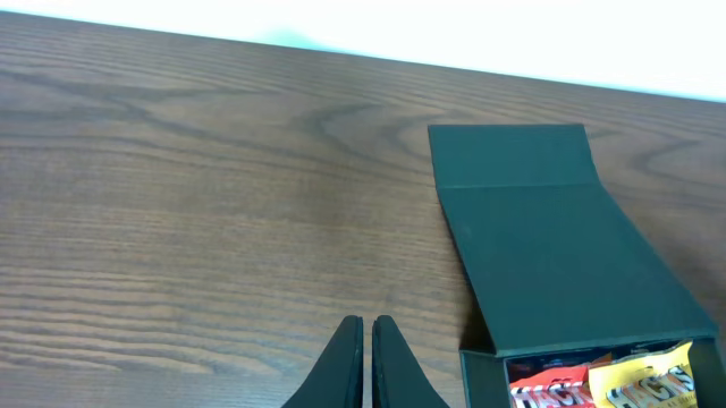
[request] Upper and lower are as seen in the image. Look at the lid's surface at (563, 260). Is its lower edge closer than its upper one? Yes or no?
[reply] yes
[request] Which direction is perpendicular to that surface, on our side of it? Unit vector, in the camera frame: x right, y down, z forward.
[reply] (0.07, -0.69, -0.72)
